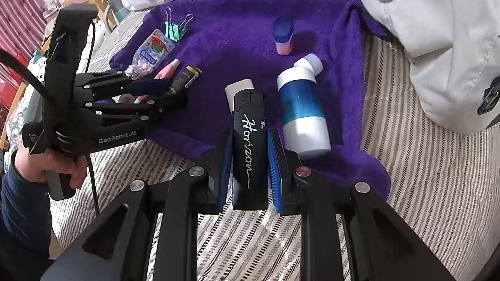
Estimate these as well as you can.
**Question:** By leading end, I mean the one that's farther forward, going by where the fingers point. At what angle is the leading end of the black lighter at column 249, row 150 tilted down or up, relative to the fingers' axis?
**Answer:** 45 degrees up

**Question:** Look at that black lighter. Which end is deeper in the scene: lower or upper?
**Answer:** upper

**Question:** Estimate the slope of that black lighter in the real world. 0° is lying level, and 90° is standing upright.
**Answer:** 4 degrees

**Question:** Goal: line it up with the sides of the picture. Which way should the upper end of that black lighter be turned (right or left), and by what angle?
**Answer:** turn it 2 degrees right

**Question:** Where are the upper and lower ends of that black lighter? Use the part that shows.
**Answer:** column 247, row 89 and column 251, row 210

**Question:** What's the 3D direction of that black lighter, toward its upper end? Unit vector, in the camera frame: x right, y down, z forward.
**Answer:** [-0.03, -0.97, 0.24]

